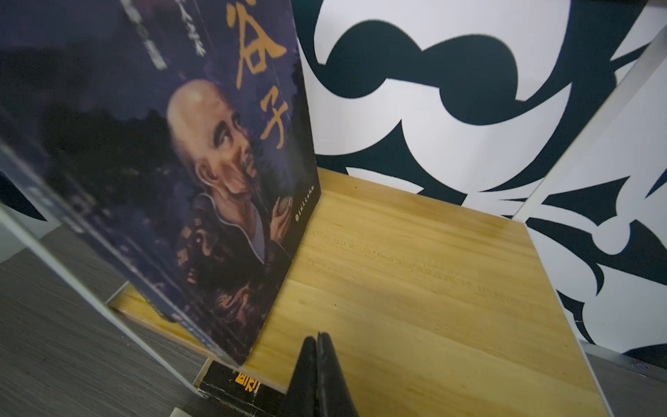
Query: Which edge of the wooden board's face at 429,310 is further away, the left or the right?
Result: The right edge.
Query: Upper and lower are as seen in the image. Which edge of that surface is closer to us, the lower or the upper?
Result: The lower edge.
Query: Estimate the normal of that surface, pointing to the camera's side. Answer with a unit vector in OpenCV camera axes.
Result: x=0.12, y=-0.74, z=-0.66
